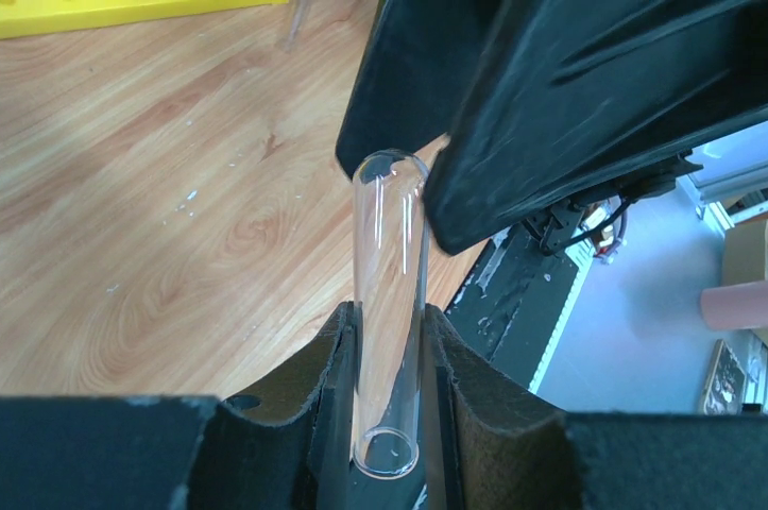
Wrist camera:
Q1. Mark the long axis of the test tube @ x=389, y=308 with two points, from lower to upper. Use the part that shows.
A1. x=382, y=478 and x=396, y=150

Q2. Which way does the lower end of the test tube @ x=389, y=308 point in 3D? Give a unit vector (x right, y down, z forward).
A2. [-0.04, 0.99, 0.15]

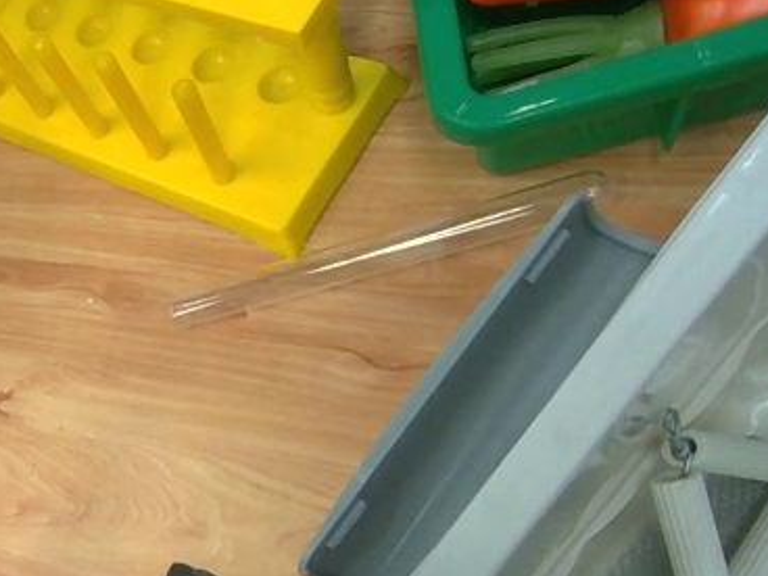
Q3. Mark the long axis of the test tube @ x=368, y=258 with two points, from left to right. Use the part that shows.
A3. x=172, y=316 and x=610, y=186

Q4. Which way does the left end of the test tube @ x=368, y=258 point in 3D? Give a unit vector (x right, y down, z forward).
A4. [-0.97, 0.26, -0.02]

